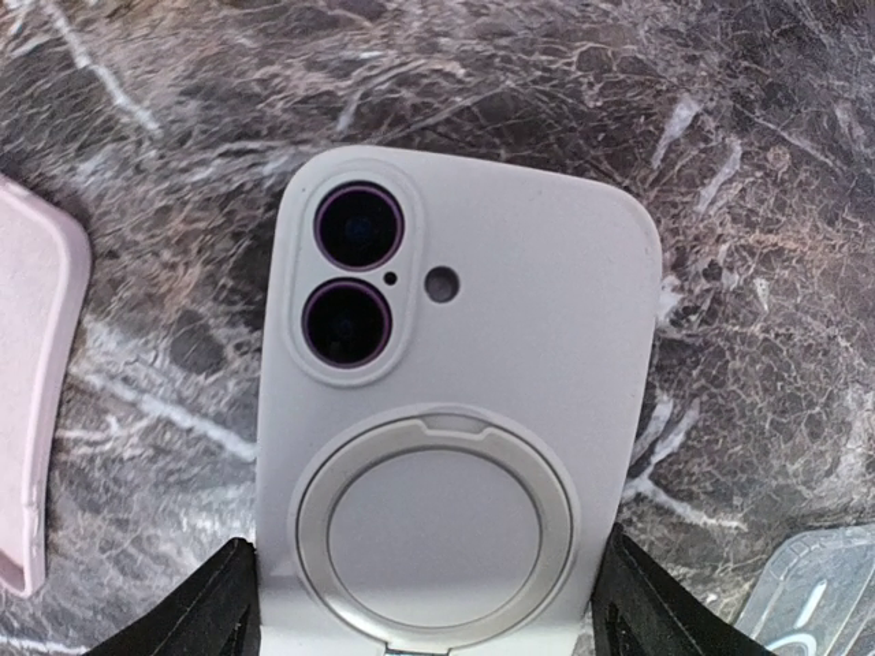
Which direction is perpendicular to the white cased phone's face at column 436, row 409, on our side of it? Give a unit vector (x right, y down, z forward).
[0.01, 0.06, -1.00]
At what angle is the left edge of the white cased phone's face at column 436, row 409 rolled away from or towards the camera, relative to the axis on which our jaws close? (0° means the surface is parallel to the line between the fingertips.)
Away by 1°.
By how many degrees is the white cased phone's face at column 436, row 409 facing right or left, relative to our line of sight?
0°.
